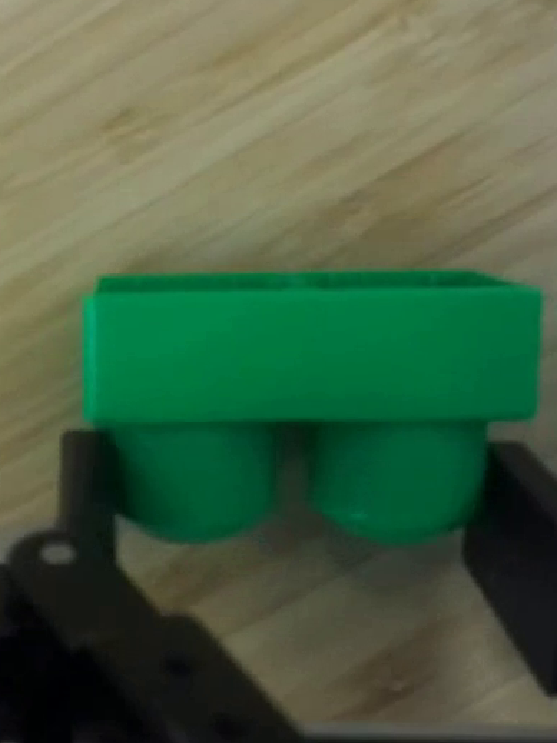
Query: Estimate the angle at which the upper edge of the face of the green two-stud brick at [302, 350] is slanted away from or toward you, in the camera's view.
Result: 3° toward
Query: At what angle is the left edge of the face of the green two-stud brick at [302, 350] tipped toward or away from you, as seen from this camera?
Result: 6° toward
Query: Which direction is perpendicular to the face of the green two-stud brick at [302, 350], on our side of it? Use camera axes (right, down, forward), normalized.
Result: x=0.07, y=0.07, z=-0.99
